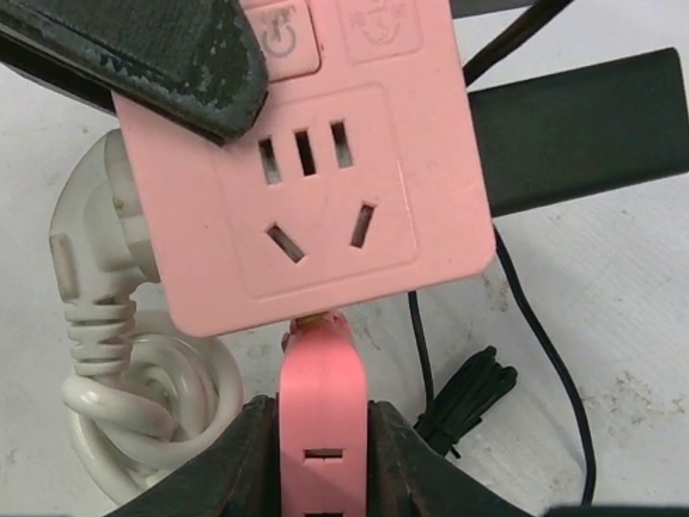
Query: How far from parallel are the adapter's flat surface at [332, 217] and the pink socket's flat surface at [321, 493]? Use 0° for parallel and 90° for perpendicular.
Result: 3 deg
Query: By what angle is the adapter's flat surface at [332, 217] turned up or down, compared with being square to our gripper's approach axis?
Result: 40 deg up
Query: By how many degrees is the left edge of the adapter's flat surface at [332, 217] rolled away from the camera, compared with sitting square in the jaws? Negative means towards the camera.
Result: -3
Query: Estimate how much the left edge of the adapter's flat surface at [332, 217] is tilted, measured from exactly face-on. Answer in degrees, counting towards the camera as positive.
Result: 3
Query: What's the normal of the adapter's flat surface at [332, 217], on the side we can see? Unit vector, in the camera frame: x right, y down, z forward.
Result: (0.07, 0.05, -1.00)
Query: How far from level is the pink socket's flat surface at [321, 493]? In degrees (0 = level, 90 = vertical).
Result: 32 deg
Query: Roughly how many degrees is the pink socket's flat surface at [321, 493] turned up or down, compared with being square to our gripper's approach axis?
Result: 40 deg up
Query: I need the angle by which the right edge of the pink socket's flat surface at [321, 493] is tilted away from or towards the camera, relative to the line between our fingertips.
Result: 1 deg away
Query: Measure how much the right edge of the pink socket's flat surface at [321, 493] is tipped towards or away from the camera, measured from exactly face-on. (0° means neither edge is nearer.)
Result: 0 deg
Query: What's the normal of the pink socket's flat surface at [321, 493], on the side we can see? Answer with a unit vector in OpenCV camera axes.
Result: (0.03, 0.04, -1.00)
